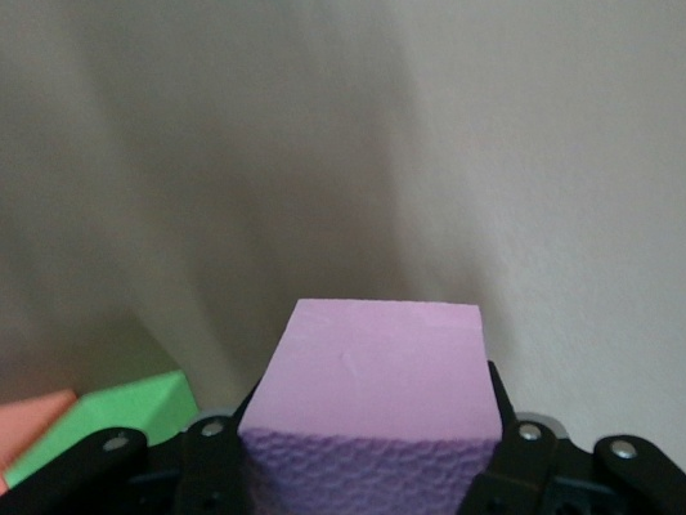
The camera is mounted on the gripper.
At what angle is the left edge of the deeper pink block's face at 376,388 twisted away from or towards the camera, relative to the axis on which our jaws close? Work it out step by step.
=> Normal (right, down, forward): (-0.02, -0.93, -0.38)
Line between the fingertips: (0.99, -0.01, -0.15)
Result: 3° towards.
